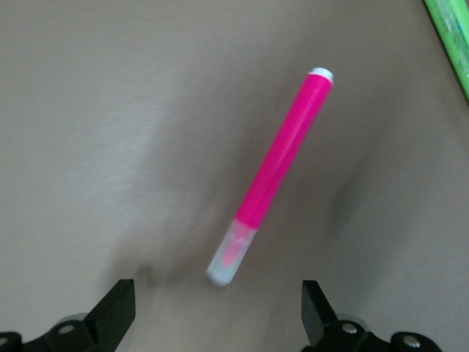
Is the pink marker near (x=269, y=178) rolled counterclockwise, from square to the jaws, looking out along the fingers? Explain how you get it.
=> Ends: lower (x=215, y=283); upper (x=325, y=68)
Axis, upper to lower (right, down, forward): x=-0.44, y=0.89, z=0.12
Fingers: x=0.01, y=-0.08, z=1.00
Result: No.
